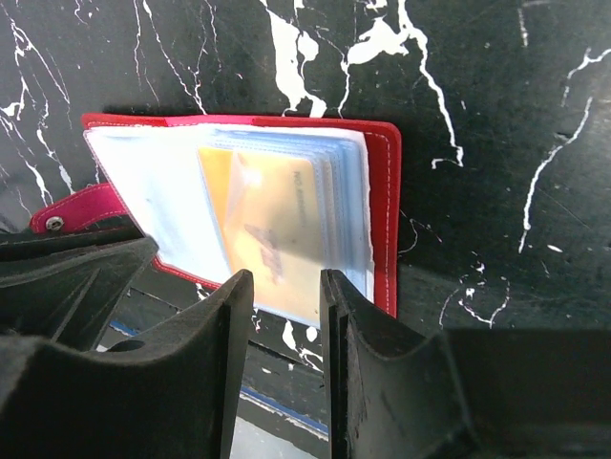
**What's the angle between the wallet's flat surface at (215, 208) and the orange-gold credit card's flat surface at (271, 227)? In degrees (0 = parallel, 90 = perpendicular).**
3°

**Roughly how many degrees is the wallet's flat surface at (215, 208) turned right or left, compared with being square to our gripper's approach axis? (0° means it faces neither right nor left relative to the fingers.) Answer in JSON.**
{"direction": "left", "degrees": 31}

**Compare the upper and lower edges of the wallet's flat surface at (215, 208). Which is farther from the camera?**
Lower

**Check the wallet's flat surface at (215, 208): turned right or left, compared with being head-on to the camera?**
Left

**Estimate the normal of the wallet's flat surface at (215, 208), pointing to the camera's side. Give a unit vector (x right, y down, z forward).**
[-0.49, 0.57, -0.66]

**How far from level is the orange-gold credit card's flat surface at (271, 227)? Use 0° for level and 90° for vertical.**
2°

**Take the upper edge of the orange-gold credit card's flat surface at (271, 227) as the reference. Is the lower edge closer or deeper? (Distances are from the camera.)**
Deeper

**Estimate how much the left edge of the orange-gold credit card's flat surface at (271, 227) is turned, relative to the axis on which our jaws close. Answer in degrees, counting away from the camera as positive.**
27

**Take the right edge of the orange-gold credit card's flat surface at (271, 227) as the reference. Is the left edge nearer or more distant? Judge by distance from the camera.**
More distant

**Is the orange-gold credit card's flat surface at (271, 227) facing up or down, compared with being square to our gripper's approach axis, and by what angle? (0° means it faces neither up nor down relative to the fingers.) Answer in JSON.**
{"direction": "up", "degrees": 10}

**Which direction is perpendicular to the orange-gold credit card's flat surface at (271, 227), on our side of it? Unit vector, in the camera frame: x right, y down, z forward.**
[-0.44, 0.57, -0.69]

